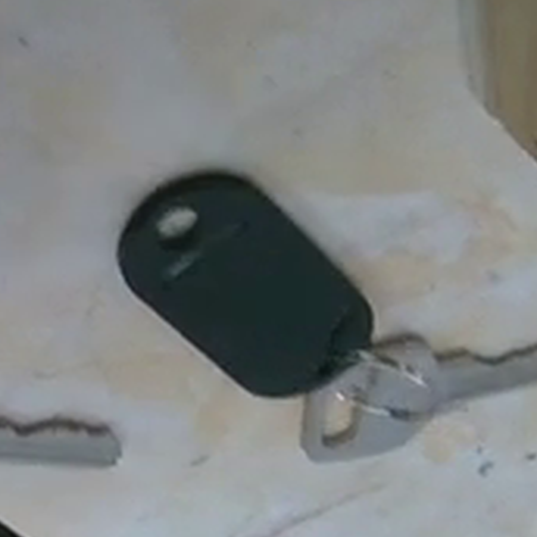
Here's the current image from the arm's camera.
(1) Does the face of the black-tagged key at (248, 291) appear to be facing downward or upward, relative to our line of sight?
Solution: Down
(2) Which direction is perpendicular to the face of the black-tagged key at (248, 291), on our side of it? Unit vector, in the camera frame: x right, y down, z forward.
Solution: [0.37, 0.61, -0.70]
